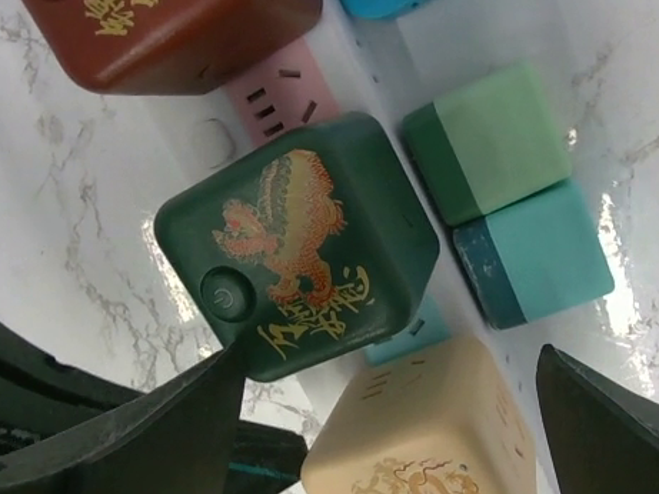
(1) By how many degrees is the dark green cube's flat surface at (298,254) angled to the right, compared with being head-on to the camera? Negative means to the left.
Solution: -21
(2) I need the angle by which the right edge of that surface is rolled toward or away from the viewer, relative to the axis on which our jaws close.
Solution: 11 deg toward
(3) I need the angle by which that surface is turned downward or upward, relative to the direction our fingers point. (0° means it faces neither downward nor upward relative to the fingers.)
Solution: 31 deg up
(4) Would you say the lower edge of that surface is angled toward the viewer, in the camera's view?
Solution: No
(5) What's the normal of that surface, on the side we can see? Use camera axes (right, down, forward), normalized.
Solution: [-0.30, 0.26, -0.92]
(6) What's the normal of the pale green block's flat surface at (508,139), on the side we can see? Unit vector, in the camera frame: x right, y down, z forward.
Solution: [-0.20, 0.23, -0.95]
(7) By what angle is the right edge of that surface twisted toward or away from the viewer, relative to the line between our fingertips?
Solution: 5 deg toward
